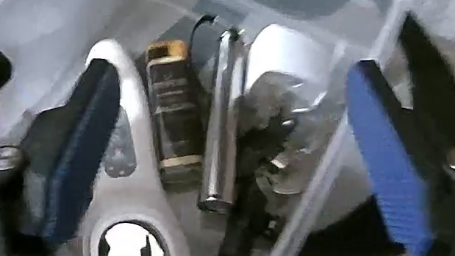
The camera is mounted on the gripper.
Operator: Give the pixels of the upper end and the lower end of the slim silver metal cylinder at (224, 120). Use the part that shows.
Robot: (233, 28) and (215, 212)
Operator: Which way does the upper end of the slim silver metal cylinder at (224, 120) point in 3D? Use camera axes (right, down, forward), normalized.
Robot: x=0.08, y=-0.85, z=0.53
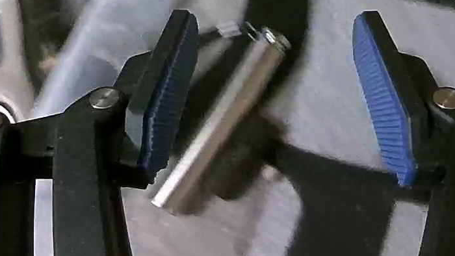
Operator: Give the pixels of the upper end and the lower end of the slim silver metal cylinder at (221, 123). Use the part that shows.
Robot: (278, 34) and (161, 209)
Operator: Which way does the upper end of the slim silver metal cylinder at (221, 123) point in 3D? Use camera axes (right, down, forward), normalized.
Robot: x=0.53, y=-0.83, z=0.14
